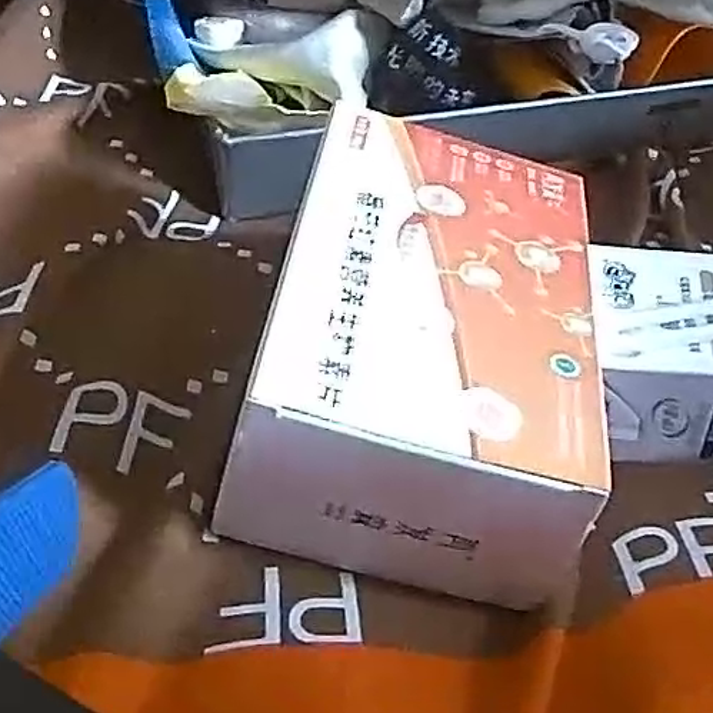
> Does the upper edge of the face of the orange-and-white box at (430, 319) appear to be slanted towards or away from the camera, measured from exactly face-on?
away from the camera
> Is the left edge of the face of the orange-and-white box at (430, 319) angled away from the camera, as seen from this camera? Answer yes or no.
no
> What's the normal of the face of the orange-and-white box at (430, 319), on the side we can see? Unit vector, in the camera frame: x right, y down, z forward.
[0.26, -0.70, -0.67]
